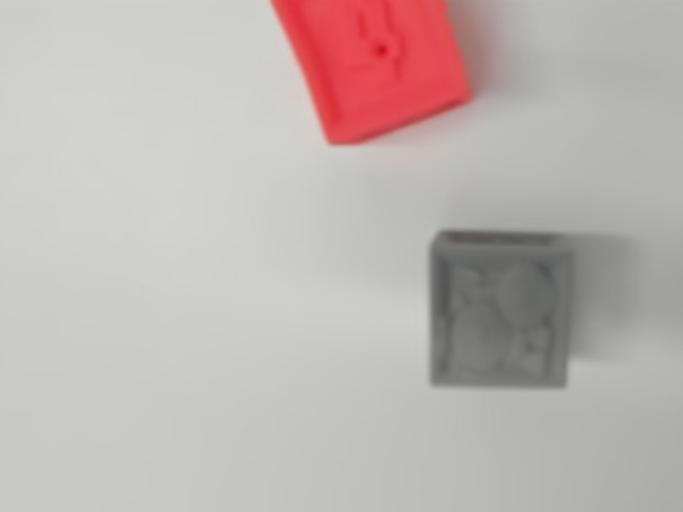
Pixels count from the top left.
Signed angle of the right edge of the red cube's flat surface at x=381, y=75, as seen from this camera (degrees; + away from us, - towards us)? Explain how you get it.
Normal (right, down, forward): x=-0.16, y=0.07, z=-0.99
Result: -6
